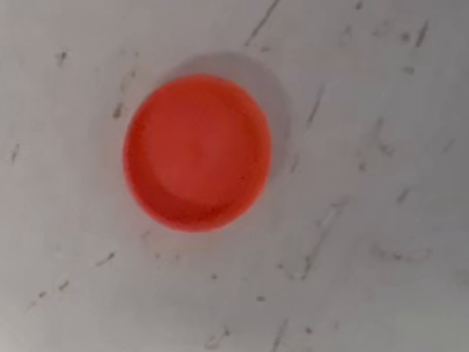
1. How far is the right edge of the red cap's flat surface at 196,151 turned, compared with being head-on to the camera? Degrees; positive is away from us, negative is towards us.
2
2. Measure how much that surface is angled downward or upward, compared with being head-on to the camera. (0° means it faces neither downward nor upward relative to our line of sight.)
6 degrees downward
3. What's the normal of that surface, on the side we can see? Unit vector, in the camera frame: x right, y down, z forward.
(0.09, 0.13, -0.99)
